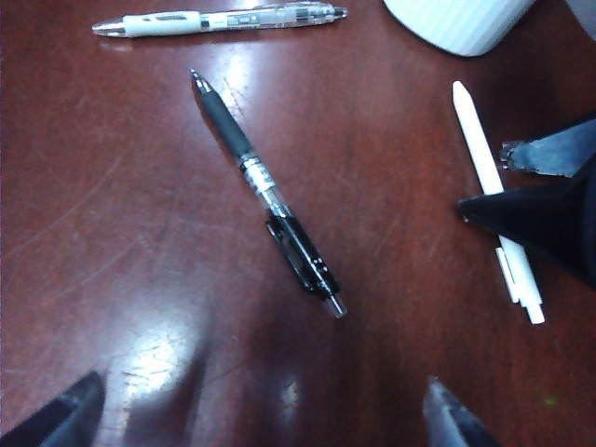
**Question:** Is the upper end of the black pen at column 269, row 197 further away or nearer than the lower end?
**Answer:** further away

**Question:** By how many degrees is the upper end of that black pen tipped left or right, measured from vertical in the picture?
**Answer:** left by 31 degrees

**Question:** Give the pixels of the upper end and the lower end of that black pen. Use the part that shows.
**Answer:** column 192, row 68 and column 340, row 318

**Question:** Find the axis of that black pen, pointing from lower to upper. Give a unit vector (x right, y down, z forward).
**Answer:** x=-0.50, y=-0.85, z=0.18

